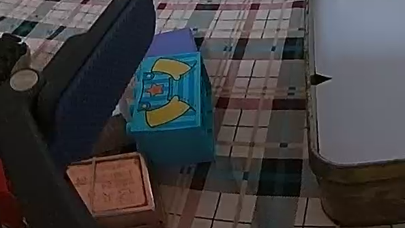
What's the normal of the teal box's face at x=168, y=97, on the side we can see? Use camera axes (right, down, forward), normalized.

(-0.23, -0.66, -0.71)

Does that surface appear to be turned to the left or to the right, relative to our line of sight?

left

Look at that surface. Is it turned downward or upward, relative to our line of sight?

up

